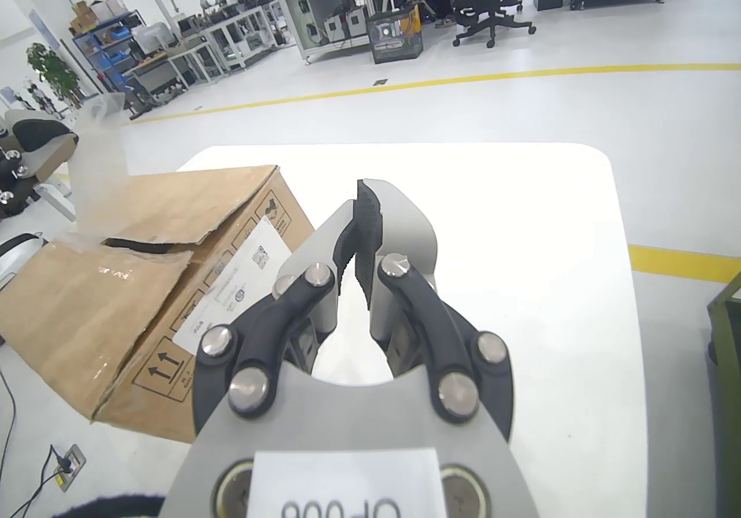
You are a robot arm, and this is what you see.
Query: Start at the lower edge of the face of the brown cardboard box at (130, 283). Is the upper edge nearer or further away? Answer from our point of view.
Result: further away
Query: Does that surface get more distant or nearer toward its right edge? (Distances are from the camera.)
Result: nearer
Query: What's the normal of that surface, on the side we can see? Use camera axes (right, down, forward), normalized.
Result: (-0.24, -0.56, -0.79)
